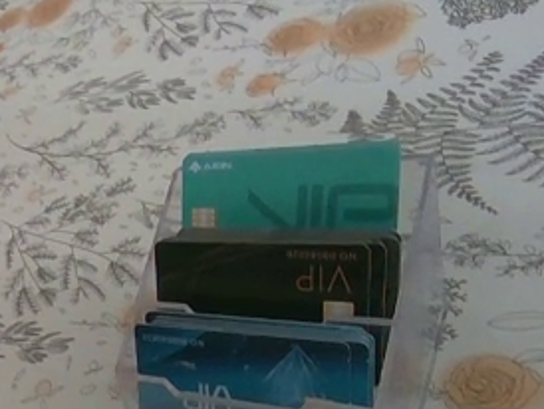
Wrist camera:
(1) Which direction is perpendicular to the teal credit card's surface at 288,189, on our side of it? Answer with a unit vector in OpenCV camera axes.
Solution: [-0.35, 0.01, -0.94]
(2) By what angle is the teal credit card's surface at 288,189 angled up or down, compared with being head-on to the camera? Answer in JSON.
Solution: {"direction": "none", "degrees": 0}
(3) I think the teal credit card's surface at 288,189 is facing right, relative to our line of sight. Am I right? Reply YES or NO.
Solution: NO
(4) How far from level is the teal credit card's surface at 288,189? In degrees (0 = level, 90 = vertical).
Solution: 42°
